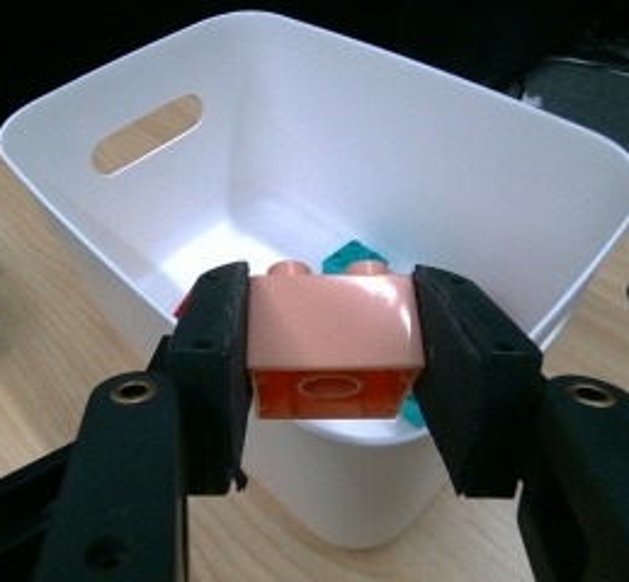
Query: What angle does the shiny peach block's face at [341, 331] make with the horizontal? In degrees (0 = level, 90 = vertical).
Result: 10 degrees
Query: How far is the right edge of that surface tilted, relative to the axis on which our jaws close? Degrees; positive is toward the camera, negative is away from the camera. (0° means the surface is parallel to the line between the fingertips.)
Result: -2
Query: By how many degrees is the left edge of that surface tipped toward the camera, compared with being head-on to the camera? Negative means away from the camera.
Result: 8
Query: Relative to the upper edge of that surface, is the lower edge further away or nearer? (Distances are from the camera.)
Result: nearer
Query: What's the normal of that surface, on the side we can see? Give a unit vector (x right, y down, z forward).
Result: [0.08, -0.54, -0.84]
